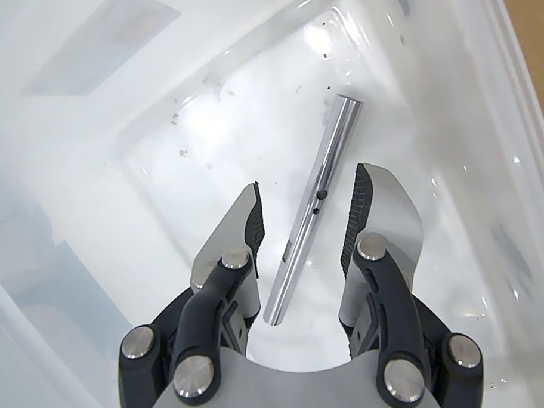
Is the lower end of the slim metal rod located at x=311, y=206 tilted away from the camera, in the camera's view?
yep
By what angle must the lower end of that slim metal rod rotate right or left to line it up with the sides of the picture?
turn it 19° right
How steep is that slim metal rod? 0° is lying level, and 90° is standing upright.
0°
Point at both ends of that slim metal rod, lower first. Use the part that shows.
x=270, y=325 and x=348, y=96
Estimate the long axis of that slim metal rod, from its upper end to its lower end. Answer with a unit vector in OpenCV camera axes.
[-0.23, 0.85, 0.48]
